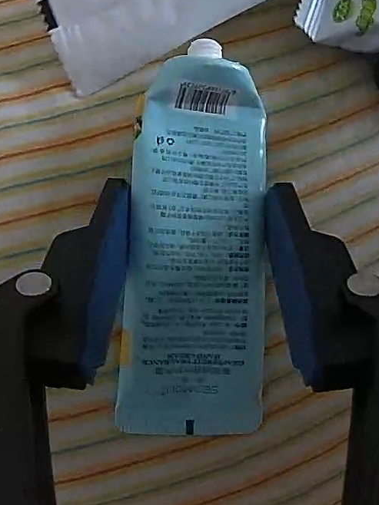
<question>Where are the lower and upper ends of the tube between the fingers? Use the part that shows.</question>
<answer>(186, 437) and (206, 38)</answer>
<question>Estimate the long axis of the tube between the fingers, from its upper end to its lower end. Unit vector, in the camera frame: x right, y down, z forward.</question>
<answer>[-0.05, 1.00, -0.08]</answer>
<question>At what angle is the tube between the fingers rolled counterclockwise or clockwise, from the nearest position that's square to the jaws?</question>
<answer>CW by 4°</answer>
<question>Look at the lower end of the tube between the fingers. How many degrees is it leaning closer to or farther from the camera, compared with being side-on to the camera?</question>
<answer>closer by 7°</answer>
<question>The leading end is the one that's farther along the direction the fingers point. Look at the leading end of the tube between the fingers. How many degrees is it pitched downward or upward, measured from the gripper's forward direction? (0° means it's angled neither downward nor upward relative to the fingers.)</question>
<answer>up by 49°</answer>
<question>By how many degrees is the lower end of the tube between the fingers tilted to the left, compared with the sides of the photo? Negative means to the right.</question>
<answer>3</answer>
